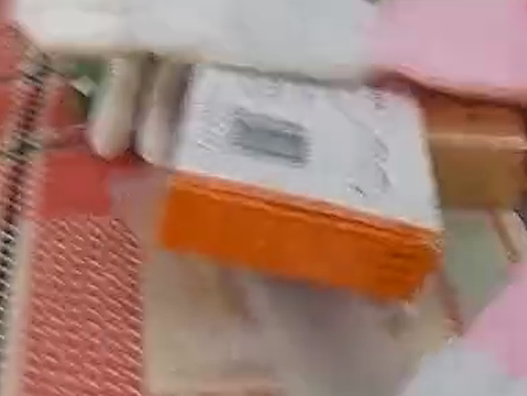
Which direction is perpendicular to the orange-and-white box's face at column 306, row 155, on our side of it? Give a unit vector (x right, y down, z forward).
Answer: x=0.24, y=-0.82, z=-0.52
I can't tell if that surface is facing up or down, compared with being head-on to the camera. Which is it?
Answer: Up
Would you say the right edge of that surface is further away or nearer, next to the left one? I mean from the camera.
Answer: Further away
